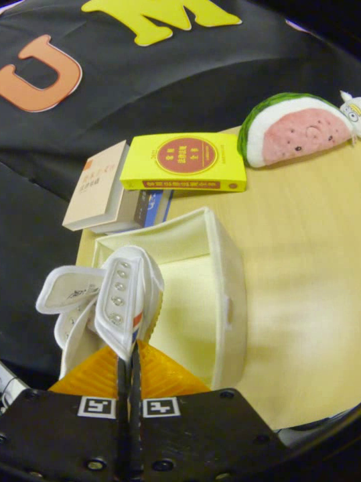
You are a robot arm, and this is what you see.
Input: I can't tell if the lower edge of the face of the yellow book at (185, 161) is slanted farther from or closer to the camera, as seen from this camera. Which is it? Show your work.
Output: Normal (right, down, forward): x=-0.11, y=-0.37, z=-0.92
Result: Closer to the camera.
